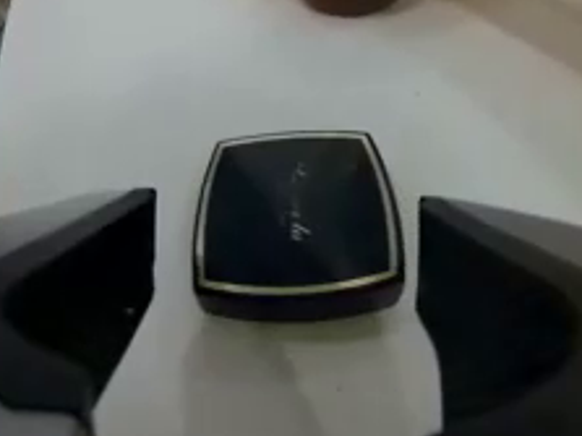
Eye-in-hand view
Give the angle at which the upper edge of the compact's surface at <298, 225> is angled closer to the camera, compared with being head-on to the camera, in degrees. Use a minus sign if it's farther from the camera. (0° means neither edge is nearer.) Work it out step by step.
Normal (right, down, forward): (-0.07, -0.53, -0.85)
Result: -31
